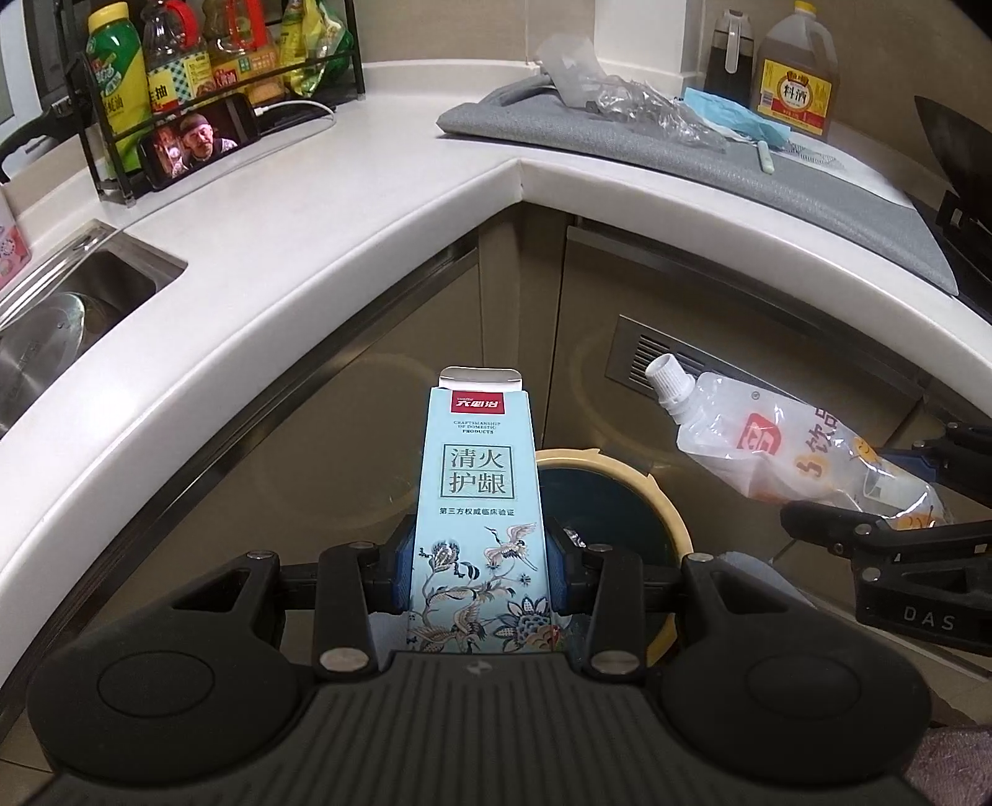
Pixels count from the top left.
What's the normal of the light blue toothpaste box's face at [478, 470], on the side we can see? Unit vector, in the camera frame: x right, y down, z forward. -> x=0.06, y=-0.76, z=-0.65
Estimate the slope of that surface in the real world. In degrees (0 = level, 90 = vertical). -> 9 deg
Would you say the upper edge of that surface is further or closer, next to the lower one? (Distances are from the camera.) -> further
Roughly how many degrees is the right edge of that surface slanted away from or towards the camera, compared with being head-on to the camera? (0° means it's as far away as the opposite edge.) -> away from the camera by 3 deg
